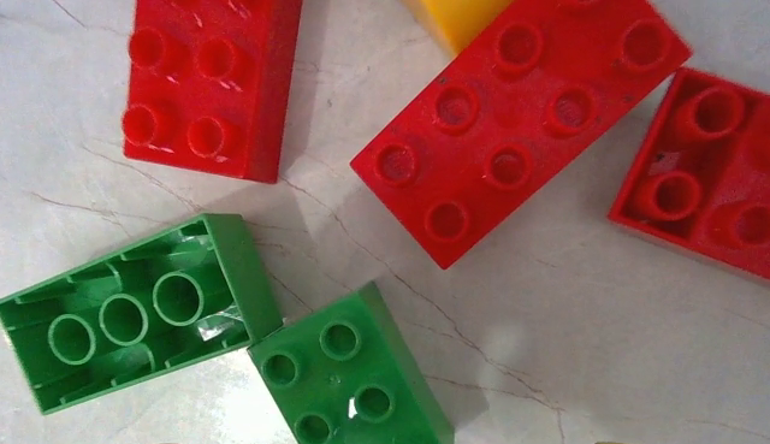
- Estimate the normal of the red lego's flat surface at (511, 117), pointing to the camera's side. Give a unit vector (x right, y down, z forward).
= x=-0.13, y=-0.02, z=-0.99
